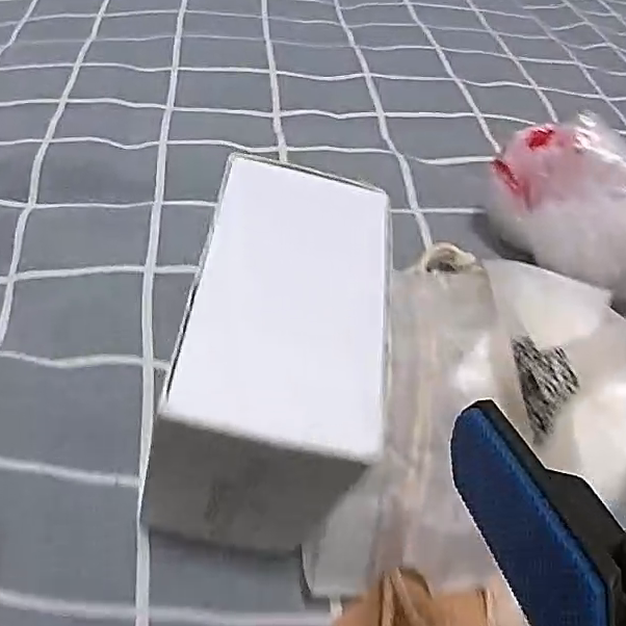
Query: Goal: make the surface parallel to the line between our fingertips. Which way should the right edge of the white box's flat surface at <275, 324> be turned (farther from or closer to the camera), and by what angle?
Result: turn it 6° closer to the camera
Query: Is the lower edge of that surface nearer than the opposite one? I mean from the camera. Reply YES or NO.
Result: YES
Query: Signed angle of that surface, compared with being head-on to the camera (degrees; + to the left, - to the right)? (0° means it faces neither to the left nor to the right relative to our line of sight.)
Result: -15
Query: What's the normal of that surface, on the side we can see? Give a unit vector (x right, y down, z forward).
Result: [0.26, -0.56, -0.78]
